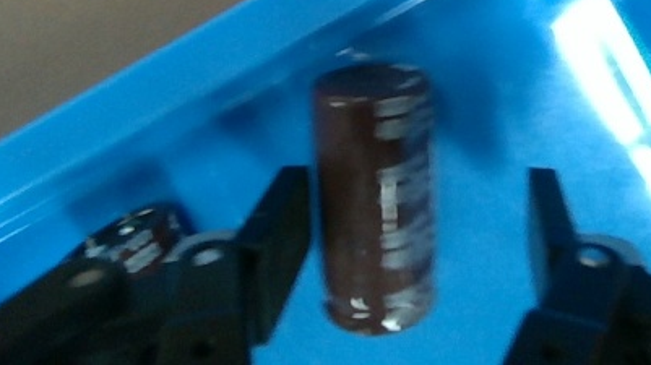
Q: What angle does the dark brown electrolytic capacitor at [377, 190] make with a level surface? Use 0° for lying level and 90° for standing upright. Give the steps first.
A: Ends: upper [369, 63]; lower [386, 333]
Axis, lower to upper (right, down, forward): x=-0.10, y=-0.90, z=-0.44
Up: x=-0.15, y=0.42, z=-0.89
Result: 1°.
